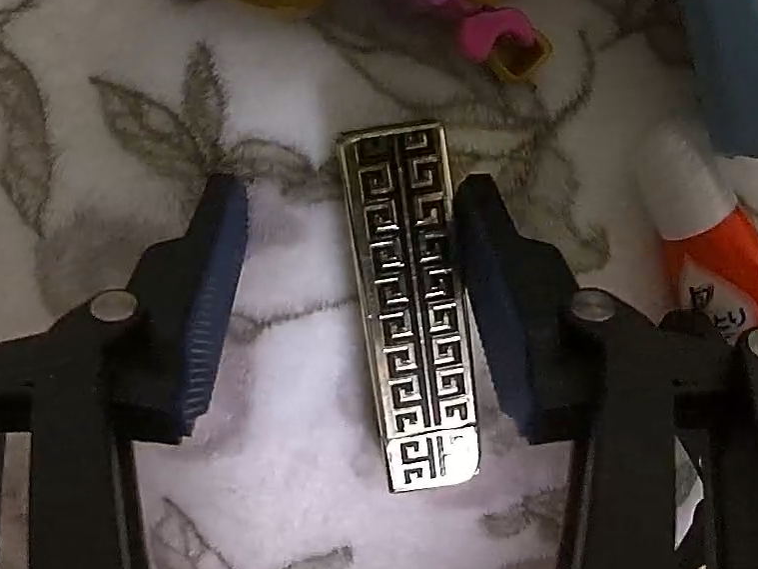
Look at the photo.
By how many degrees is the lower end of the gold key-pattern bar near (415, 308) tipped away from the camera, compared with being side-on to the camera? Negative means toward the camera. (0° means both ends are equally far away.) 14
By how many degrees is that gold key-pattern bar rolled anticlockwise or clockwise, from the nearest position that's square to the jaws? 10° anticlockwise
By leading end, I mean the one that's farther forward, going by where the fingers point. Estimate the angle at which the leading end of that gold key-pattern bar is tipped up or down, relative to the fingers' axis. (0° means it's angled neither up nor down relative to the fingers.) 61° up
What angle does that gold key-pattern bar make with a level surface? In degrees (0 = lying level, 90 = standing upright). 8°
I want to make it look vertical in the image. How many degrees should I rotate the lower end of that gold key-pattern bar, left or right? turn it 9° left
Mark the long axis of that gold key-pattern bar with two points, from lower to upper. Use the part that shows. (442, 487) and (385, 125)
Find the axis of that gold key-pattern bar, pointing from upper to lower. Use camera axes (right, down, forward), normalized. [0.16, 0.97, 0.17]
